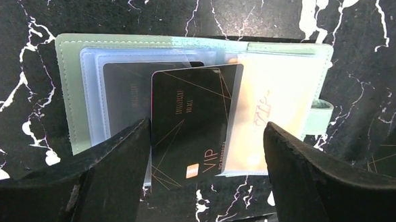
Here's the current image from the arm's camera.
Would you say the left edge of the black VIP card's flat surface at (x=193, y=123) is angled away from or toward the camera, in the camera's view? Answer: Toward.
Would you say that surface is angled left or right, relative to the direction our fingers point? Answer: Right.
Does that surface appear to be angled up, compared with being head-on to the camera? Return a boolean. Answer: False
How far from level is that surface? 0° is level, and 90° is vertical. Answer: 12°.
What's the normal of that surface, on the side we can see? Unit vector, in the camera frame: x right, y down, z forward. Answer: x=0.37, y=0.52, z=-0.77
